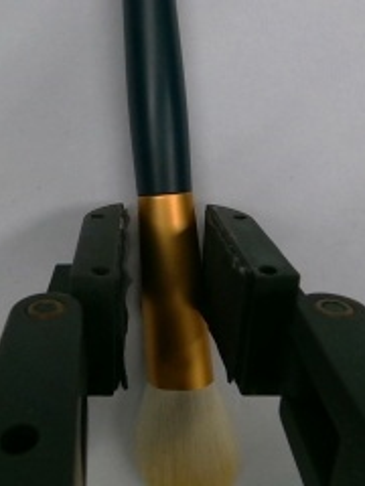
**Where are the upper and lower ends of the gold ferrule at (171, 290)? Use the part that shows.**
(162, 194) and (181, 389)

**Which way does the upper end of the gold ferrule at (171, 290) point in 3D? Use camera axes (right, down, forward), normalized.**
x=-0.09, y=-0.99, z=-0.13

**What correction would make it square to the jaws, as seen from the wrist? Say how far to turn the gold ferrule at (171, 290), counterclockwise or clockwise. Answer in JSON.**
{"turn": "clockwise", "degrees": 6}

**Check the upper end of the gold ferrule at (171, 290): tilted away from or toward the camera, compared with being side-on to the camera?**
Toward.

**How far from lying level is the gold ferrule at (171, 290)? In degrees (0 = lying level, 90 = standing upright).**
2°.

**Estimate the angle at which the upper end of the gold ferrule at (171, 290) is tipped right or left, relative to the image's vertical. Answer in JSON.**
{"direction": "left", "degrees": 6}

